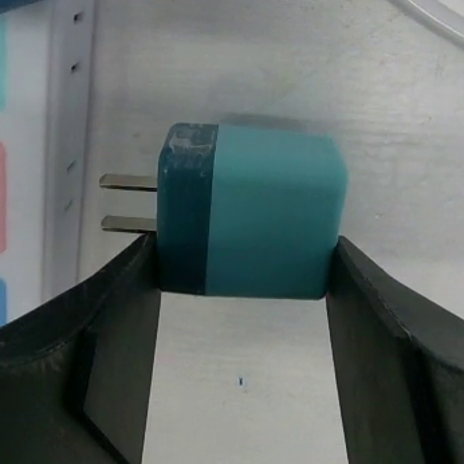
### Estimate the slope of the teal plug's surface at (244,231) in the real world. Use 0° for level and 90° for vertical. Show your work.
Normal (right, down, forward): [0.00, 0.44, -0.90]
Up: [-0.05, 0.50, -0.87]
Result: 4°.

